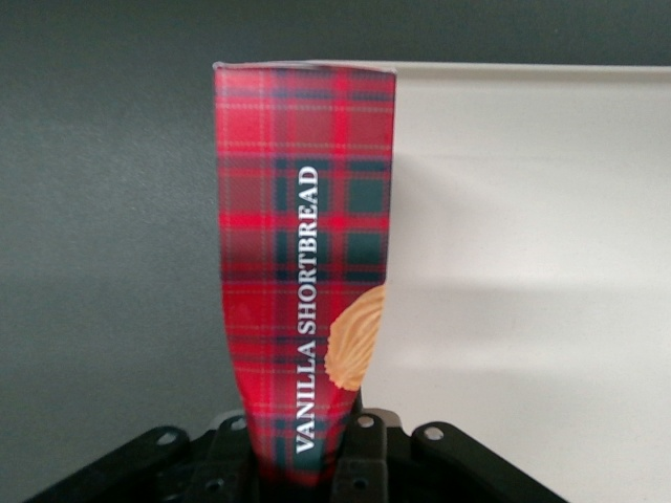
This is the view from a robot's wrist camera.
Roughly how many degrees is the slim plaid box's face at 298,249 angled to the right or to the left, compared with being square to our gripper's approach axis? Right by 1 degree
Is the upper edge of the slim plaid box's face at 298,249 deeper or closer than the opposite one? Closer
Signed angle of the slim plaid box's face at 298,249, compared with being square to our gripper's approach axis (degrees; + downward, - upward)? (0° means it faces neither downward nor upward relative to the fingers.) 0
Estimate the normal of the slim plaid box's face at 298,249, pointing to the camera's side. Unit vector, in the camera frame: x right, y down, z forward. [0.02, 0.16, -0.99]
